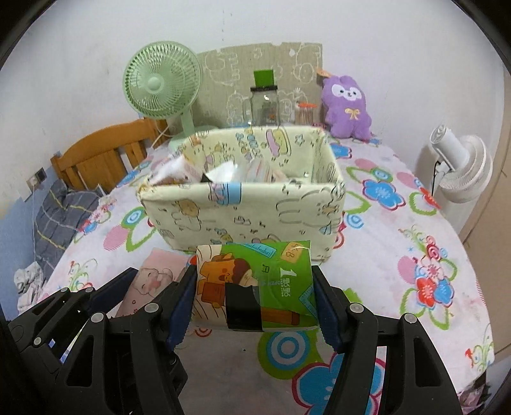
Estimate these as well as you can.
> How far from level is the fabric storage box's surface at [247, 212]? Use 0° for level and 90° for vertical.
88 degrees
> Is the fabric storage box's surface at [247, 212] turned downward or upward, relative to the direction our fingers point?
down
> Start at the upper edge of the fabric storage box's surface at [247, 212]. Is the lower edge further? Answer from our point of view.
yes
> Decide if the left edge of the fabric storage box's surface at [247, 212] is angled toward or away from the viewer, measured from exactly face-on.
away
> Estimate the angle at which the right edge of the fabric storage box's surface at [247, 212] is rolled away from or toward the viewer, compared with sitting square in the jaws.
8 degrees toward
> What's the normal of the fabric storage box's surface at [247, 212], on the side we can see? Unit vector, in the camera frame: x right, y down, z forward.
[-0.13, 0.67, -0.73]
